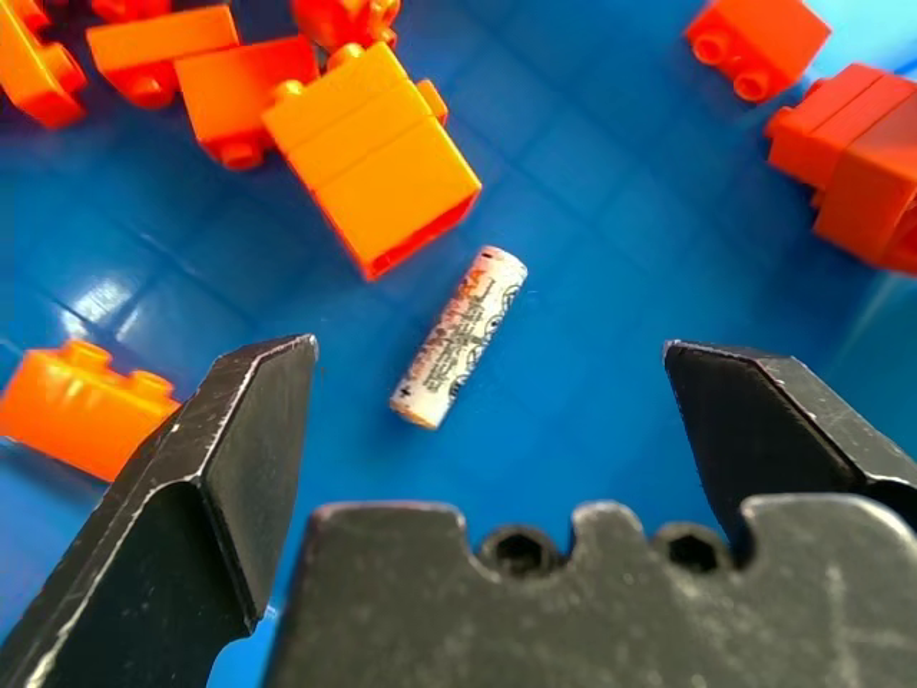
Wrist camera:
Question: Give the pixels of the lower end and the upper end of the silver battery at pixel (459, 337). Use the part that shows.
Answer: (410, 421) and (509, 252)

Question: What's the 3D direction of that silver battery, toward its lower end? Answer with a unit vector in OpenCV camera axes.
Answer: x=-0.50, y=0.86, z=-0.10

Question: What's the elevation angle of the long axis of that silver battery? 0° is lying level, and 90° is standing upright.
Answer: 3 degrees

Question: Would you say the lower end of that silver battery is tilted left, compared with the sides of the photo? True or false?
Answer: true

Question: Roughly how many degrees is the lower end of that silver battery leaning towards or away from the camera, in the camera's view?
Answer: 6 degrees towards the camera

